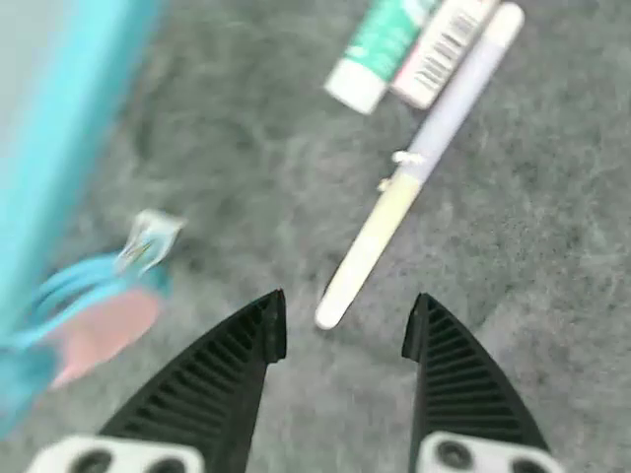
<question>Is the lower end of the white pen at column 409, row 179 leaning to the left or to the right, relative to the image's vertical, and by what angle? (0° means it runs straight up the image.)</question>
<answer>Left by 31 deg</answer>
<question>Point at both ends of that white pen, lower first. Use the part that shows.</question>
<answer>column 319, row 327 and column 516, row 4</answer>
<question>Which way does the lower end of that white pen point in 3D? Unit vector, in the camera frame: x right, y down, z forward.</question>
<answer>x=-0.50, y=0.85, z=0.14</answer>
